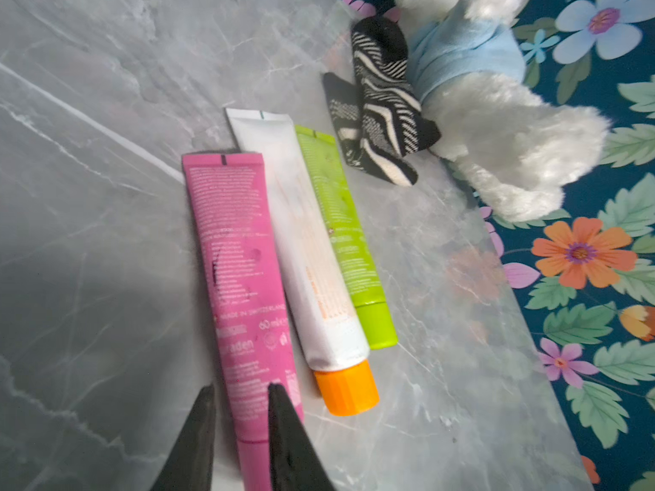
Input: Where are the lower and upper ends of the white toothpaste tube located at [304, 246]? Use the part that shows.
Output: [355, 414] and [257, 95]
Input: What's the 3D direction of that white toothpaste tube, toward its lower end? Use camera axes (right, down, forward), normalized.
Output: (0.31, 0.93, -0.20)
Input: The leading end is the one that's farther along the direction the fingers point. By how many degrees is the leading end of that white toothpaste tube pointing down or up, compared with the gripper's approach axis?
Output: up by 45 degrees
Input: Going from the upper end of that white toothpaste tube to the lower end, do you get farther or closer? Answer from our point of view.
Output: closer
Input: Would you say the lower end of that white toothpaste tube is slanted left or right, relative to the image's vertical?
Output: right
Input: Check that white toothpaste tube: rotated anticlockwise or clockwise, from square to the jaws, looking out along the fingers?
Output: anticlockwise
